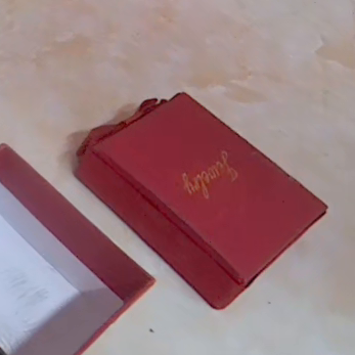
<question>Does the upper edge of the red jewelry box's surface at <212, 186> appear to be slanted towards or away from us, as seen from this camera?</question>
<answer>away from us</answer>
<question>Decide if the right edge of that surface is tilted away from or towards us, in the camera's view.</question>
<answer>away from us</answer>
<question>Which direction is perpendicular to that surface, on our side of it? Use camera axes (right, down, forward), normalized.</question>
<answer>[0.51, -0.64, -0.58]</answer>
